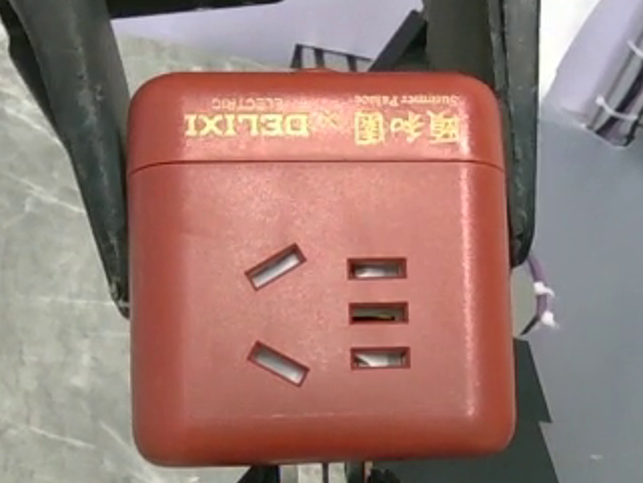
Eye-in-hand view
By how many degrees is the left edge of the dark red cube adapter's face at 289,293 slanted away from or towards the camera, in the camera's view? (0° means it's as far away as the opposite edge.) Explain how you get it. Normal (right, down, forward): x=0.00, y=-0.21, z=-0.98
Result: 3° away from the camera
